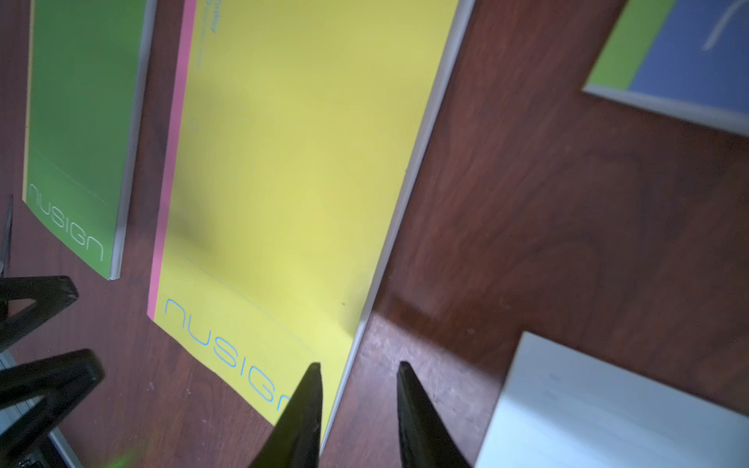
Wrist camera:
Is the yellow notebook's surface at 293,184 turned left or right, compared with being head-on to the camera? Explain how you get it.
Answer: Normal (right, down, forward): x=-0.36, y=0.13, z=-0.93
Result: Left.
